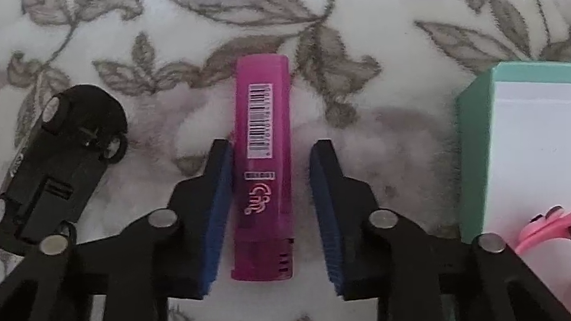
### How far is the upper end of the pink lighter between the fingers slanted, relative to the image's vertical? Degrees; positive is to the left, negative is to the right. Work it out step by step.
Ends: upper (259,54); lower (265,281)
Result: 1

